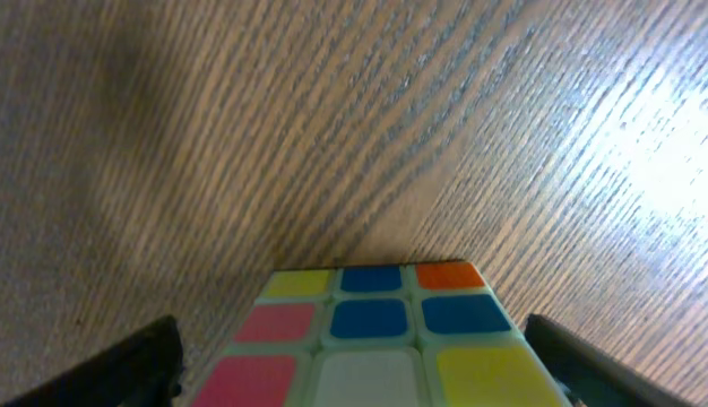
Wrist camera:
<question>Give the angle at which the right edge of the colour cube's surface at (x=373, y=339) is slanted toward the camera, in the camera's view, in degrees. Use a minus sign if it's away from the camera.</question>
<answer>5</answer>
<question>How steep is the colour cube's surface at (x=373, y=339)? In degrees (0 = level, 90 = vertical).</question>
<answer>88 degrees</answer>
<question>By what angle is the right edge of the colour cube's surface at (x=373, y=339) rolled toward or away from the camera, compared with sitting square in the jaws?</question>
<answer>Toward the camera by 5 degrees</answer>
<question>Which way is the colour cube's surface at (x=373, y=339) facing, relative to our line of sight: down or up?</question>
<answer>Up</answer>
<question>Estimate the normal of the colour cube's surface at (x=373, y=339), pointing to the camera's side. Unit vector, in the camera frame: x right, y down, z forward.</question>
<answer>[-0.07, -0.96, -0.26]</answer>
